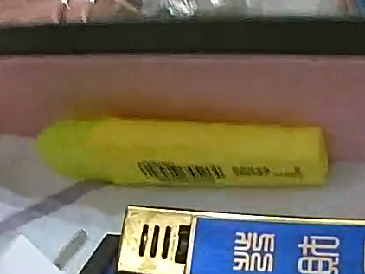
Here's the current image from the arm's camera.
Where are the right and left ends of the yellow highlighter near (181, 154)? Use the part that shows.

(328, 159) and (36, 147)

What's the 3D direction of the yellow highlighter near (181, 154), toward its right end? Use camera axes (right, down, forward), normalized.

[0.92, 0.02, -0.39]

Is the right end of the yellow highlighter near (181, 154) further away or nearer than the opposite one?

nearer

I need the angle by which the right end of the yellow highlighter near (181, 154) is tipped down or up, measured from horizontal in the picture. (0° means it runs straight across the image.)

down by 2 degrees

